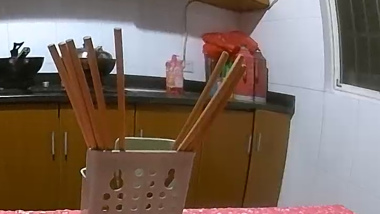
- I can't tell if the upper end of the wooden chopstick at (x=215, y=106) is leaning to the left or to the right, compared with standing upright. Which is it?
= To the right
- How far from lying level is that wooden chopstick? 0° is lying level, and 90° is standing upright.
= 60 degrees
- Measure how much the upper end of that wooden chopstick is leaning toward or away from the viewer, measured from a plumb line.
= 5 degrees toward the viewer
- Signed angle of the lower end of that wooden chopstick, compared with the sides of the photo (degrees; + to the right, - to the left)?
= -33
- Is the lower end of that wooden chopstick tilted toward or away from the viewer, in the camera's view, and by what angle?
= 7 degrees away from the viewer
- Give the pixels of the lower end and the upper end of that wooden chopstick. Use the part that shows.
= (x=182, y=153) and (x=245, y=58)
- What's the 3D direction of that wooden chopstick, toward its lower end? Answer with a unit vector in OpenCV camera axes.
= [-0.57, 0.81, 0.16]
